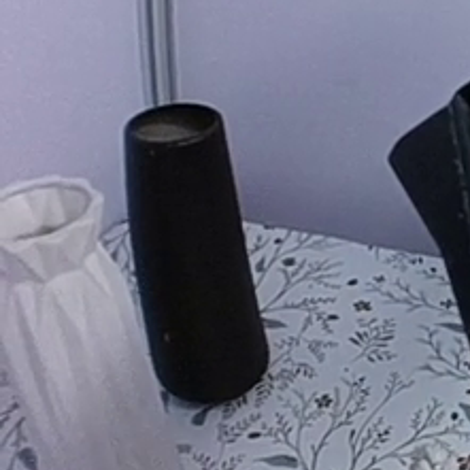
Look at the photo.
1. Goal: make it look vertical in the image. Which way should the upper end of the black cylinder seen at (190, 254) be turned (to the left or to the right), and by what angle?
turn it right by 10 degrees
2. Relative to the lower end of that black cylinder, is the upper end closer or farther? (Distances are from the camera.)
closer
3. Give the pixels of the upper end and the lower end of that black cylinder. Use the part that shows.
(170, 104) and (222, 401)
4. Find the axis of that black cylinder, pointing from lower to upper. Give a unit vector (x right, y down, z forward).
(-0.12, -0.88, -0.46)
